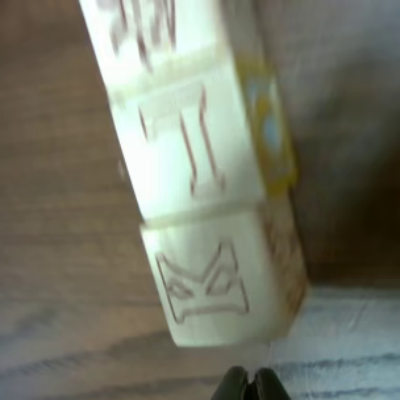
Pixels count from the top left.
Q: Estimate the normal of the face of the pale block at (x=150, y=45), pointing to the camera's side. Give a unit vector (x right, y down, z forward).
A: (-0.43, 0.17, -0.89)
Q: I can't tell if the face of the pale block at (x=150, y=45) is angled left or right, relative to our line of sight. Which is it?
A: Left.
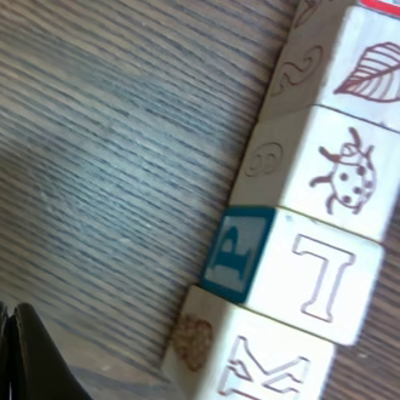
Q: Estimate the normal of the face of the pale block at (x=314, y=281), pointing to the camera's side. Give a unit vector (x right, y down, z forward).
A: (0.41, -0.03, -0.91)
